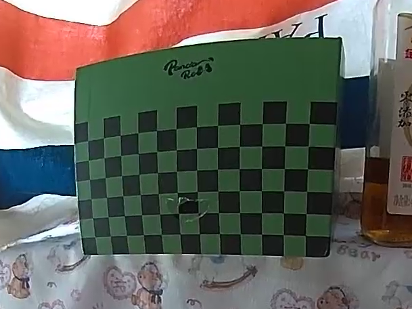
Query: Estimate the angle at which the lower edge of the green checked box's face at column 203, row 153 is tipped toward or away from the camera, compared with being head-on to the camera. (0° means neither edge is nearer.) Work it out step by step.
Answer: Normal (right, down, forward): x=-0.33, y=0.06, z=-0.94
Result: away by 3 degrees
